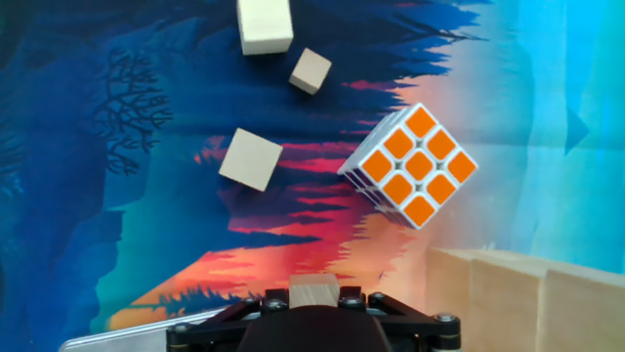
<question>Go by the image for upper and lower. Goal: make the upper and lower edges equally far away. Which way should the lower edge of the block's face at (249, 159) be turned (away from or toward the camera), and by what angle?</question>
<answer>Turn it away from the camera by 3°.</answer>
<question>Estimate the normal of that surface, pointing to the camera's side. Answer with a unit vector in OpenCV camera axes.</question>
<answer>(0.18, -0.01, -0.98)</answer>
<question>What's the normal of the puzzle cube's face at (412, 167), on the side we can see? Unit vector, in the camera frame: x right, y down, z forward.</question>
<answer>(0.16, -0.02, -0.99)</answer>
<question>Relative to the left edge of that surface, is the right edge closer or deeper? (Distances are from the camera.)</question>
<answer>Deeper.</answer>
